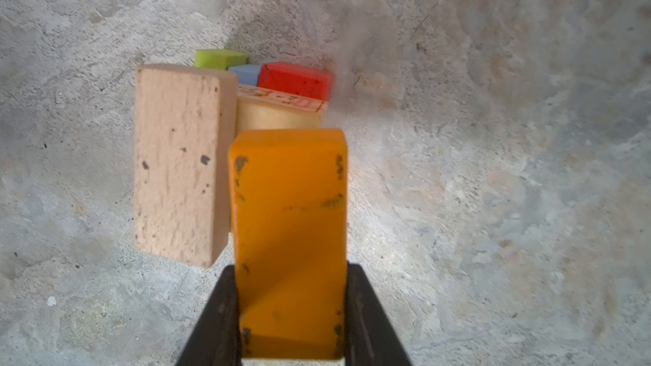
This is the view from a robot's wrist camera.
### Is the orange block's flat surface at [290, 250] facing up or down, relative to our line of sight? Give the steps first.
Normal (right, down, forward): [0.04, 0.39, -0.92]
Result: Down.

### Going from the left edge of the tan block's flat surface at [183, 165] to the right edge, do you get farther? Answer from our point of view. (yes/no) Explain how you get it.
Normal (right, down, forward): [-0.12, 0.37, -0.92]
Result: No.

